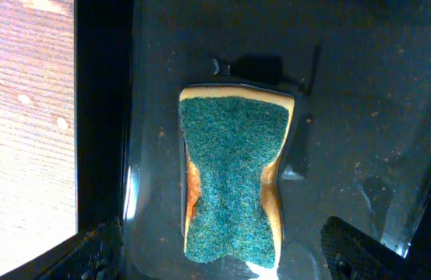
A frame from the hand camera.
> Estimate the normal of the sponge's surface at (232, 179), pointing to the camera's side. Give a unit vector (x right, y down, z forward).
[-0.08, 0.22, -0.97]
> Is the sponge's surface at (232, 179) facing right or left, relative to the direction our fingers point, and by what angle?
3 degrees left
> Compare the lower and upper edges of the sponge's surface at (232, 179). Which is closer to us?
Upper
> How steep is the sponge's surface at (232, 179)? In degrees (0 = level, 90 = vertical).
4 degrees
